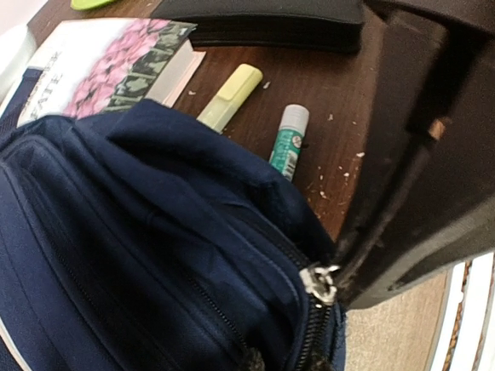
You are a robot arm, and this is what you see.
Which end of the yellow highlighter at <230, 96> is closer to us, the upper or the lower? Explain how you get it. Ends: lower <206, 126>; upper <255, 66>
Axis, upper to lower (right, down, forward): (-0.55, 0.82, -0.18)
Result: The lower end.
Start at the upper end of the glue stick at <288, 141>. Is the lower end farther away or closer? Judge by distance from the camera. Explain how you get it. Ends: lower <278, 178>; upper <299, 104>
Axis, upper to lower (right, down, forward): (-0.28, 0.90, -0.33)
Result: Closer.
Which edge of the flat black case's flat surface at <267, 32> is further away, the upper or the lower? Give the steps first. Normal (right, down, forward): (-0.16, 0.86, -0.49)
Result: The lower edge.
